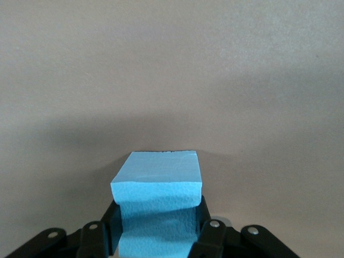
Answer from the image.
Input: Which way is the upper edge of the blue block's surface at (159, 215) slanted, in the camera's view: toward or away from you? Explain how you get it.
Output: Normal (right, down, forward): (-0.05, 0.25, -0.97)
Result: Toward.
